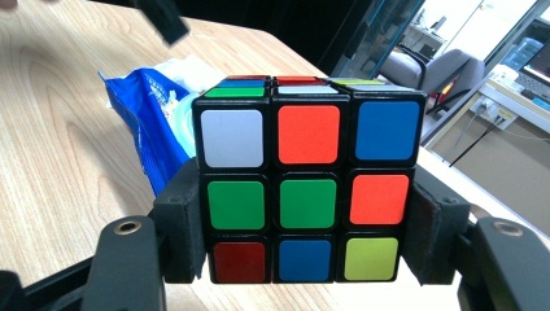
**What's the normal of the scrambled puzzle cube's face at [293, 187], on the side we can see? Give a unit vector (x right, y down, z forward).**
(0.01, 0.29, -0.96)

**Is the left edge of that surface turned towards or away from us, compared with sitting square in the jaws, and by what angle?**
0 degrees

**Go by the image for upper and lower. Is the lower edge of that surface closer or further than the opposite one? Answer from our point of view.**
further

